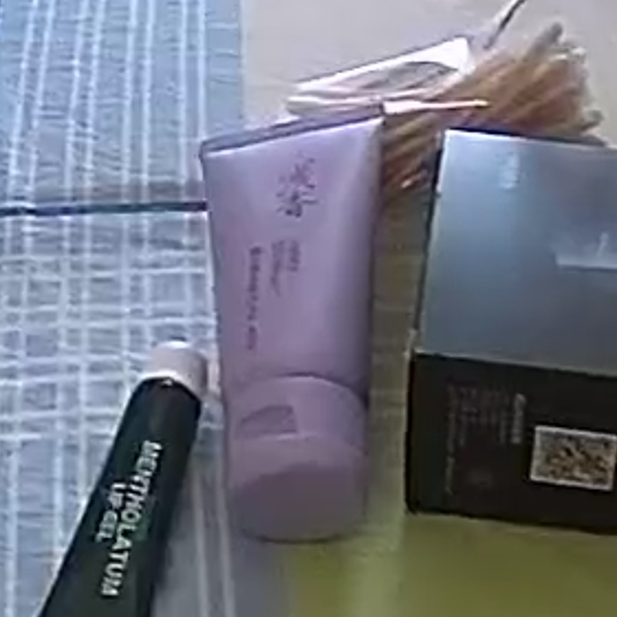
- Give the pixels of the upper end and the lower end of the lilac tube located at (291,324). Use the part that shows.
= (288,111) and (292,538)
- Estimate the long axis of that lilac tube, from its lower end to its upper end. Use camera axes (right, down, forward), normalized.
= [-0.01, -0.72, 0.69]
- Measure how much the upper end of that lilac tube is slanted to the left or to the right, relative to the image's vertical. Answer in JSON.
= {"direction": "left", "degrees": 1}
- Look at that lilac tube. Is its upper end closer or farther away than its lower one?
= Farther away
